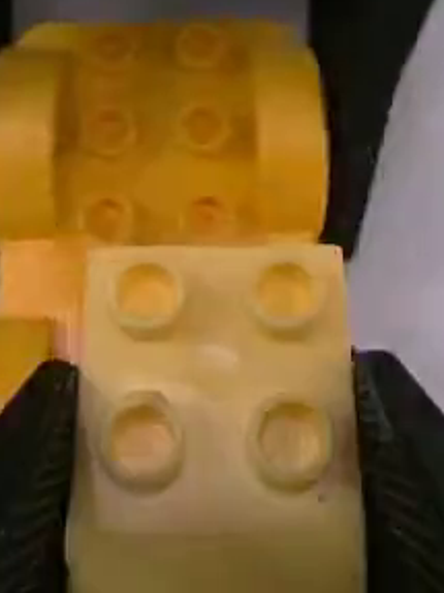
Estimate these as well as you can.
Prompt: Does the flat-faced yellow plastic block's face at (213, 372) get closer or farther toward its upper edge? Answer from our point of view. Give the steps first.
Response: Normal (right, down, forward): [0.01, -0.32, -0.95]
Result: farther

